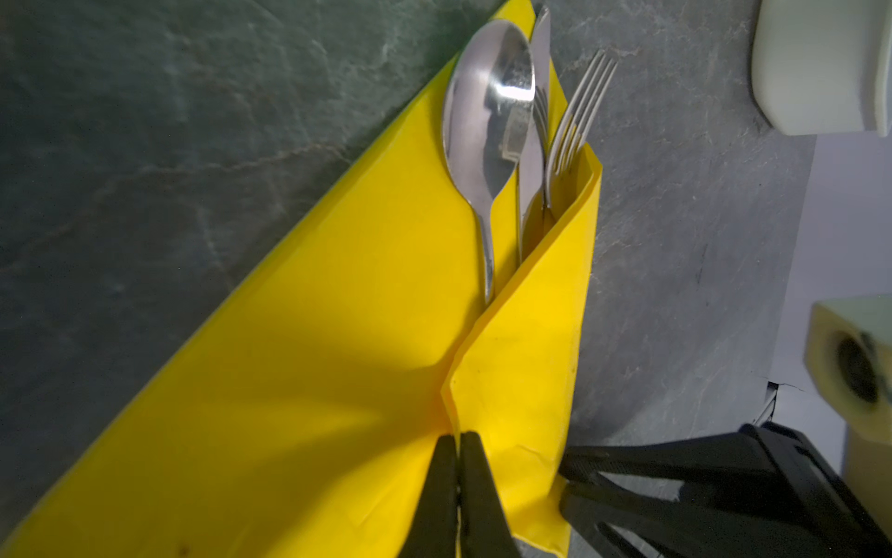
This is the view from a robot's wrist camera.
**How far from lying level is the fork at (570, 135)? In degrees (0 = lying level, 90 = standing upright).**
6 degrees

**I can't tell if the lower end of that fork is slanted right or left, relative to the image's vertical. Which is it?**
left

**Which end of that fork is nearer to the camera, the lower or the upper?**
lower

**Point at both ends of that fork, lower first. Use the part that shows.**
(539, 204) and (608, 52)

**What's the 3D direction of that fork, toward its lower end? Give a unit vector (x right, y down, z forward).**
(-0.47, 0.84, -0.27)

